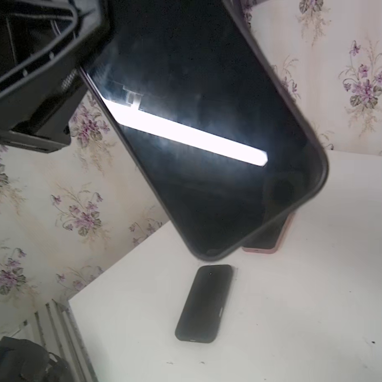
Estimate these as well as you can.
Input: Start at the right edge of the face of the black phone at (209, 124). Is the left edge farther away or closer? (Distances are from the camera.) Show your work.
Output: Normal (right, down, forward): (-0.33, -0.02, -0.94)
Result: farther away
